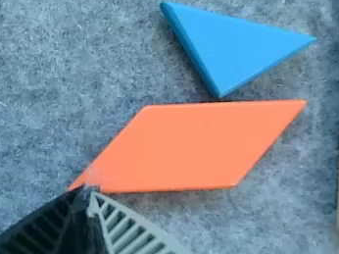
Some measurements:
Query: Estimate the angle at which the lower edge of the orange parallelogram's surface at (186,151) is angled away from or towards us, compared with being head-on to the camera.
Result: Towards by 3 degrees
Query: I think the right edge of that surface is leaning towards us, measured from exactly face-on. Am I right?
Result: Nope
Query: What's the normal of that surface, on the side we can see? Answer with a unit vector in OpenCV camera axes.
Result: (0.13, -0.10, -0.99)
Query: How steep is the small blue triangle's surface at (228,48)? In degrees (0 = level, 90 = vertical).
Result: 3 degrees
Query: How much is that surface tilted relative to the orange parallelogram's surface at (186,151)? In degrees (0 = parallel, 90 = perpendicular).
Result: 3 degrees
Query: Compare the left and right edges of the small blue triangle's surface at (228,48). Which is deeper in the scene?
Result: Right
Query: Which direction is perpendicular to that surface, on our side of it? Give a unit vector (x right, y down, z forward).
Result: (0.12, -0.05, -0.99)
